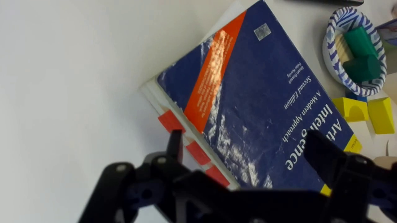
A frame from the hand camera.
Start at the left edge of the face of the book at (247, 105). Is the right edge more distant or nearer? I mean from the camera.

more distant

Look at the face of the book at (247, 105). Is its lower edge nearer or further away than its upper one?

nearer

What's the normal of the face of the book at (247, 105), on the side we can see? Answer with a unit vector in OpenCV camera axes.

(0.45, -0.16, -0.88)

